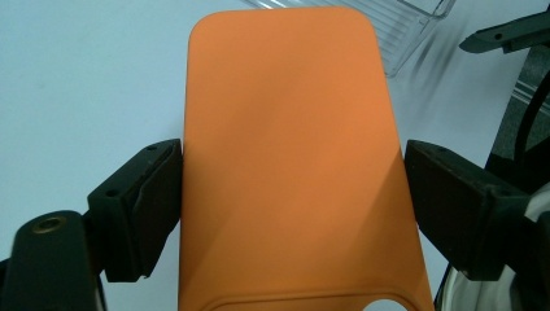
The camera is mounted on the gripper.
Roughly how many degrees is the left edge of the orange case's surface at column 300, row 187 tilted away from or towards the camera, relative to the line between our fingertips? towards by 2 deg
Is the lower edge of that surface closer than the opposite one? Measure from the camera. yes
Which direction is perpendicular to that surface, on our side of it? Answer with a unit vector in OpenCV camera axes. (0.03, -0.25, -0.97)
